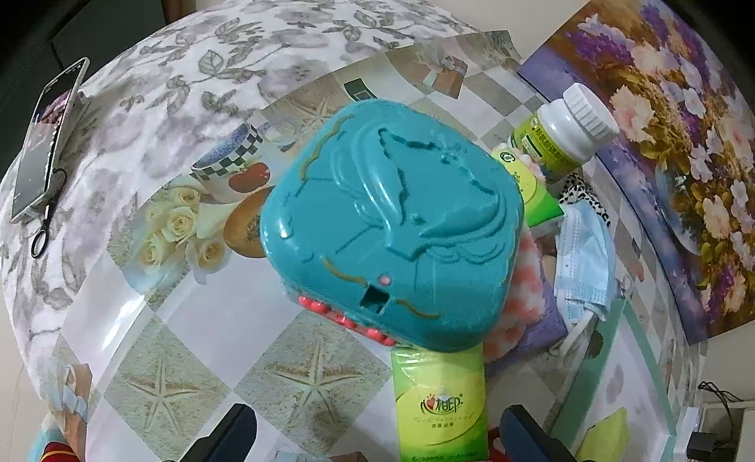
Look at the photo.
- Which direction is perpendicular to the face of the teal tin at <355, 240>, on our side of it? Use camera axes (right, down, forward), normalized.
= x=0.23, y=-0.35, z=-0.91
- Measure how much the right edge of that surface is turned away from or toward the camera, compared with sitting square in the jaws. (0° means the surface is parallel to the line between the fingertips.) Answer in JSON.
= {"direction": "away", "degrees": 12}
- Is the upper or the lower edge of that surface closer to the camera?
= Lower
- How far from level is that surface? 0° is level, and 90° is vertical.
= 4°
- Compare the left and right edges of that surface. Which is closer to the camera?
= Left
